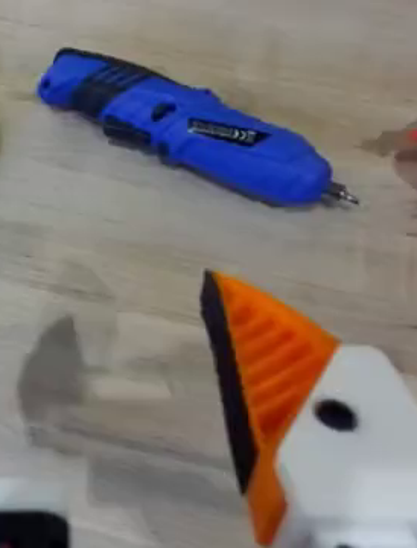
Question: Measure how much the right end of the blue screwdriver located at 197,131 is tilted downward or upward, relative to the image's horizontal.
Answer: 25° down

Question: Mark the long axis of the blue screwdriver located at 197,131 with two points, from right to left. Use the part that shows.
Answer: 357,205 and 47,62

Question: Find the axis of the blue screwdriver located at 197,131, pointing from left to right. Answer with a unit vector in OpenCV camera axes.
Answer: (0.88, 0.47, 0.03)

